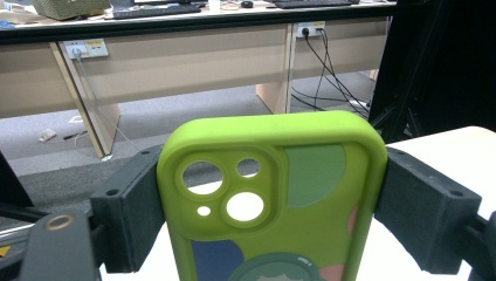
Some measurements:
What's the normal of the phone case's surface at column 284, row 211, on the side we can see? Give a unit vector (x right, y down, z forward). (0.08, 0.41, -0.91)
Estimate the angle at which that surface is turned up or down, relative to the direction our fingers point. down by 7°
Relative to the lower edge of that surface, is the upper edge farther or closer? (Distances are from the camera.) closer
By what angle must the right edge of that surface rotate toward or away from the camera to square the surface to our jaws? turn it toward the camera by 4°
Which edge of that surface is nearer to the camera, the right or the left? left
